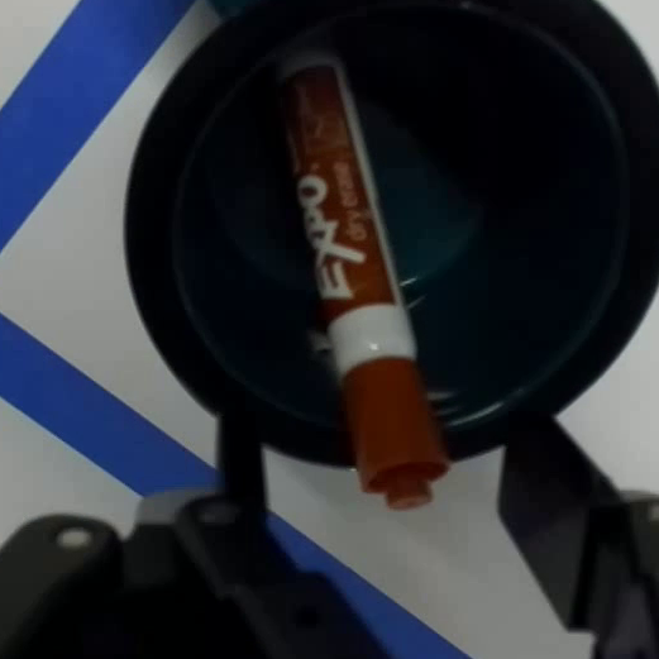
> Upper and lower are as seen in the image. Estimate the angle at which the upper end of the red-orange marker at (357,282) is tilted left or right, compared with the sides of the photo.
Left by 14°.
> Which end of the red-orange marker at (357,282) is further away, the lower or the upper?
The upper end.
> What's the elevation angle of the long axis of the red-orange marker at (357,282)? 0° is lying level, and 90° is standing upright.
47°.
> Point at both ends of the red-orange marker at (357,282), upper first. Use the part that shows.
(301,51) and (411,507)
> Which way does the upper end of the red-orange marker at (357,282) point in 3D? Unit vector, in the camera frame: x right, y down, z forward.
(-0.19, -0.88, 0.44)
